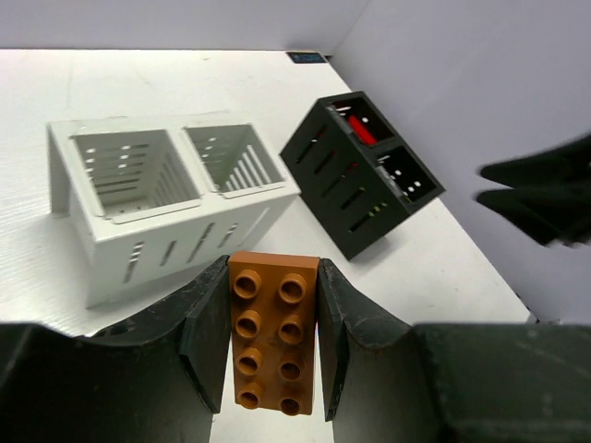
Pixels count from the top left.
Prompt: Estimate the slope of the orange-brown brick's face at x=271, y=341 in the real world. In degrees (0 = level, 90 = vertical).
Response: 61°

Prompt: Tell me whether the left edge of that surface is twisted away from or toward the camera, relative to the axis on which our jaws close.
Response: away from the camera

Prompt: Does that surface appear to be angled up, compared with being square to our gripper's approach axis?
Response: yes

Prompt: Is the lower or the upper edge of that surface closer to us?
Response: the upper edge

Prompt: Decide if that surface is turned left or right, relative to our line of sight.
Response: left

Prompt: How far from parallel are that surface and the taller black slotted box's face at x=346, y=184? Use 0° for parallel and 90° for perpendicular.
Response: 35°

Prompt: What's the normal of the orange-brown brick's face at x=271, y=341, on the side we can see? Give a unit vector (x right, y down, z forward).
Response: (-0.13, 0.26, -0.96)

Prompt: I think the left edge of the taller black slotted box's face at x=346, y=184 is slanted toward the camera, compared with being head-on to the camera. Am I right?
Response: no

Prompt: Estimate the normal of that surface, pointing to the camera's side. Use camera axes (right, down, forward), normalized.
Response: (-0.66, 0.33, -0.67)

